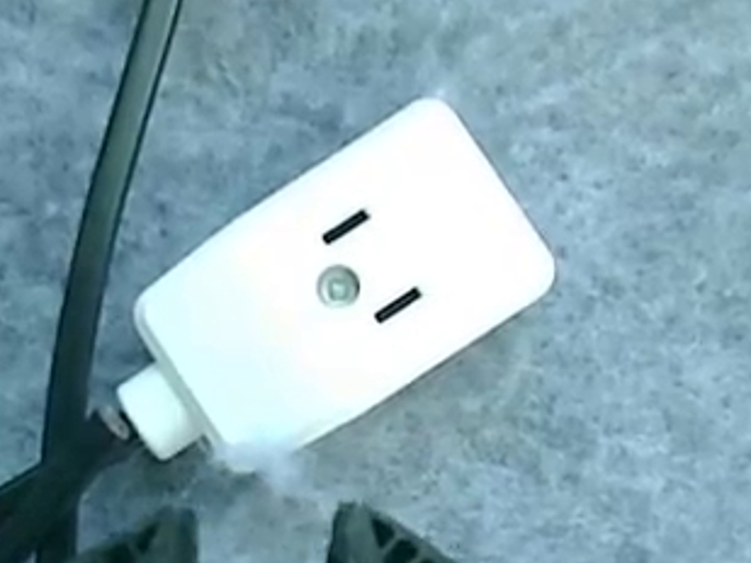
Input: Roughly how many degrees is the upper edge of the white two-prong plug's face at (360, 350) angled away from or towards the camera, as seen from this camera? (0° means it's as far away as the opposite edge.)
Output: away by 4 degrees
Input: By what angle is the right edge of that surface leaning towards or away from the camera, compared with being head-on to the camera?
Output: away by 3 degrees
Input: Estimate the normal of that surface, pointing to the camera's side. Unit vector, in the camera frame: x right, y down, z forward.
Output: [0.07, -0.14, -0.99]
